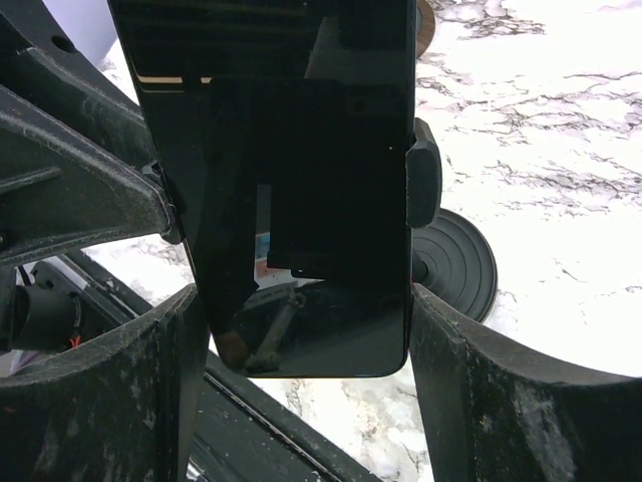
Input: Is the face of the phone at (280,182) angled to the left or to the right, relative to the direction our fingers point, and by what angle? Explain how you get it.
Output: Normal (right, down, forward): (-0.04, 0.55, -0.84)
Fingers: (0.00, -0.76, 0.65)
Result: Left by 2 degrees
